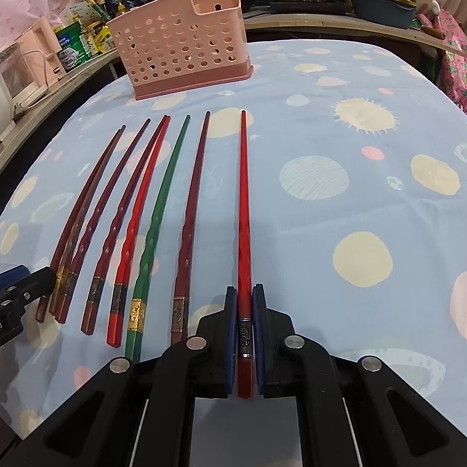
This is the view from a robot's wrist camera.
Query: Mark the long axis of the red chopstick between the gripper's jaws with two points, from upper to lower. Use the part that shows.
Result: (x=243, y=110) and (x=246, y=398)
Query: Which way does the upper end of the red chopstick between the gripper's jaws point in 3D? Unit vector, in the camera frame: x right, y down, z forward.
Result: [0.02, -0.80, 0.59]
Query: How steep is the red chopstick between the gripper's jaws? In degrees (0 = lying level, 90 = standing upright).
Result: 3 deg
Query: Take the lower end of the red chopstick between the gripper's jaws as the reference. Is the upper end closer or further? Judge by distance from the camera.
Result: further
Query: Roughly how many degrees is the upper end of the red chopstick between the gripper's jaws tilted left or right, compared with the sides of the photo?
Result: 1 deg left
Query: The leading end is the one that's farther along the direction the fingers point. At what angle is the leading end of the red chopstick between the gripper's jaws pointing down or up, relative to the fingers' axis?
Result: 39 deg up
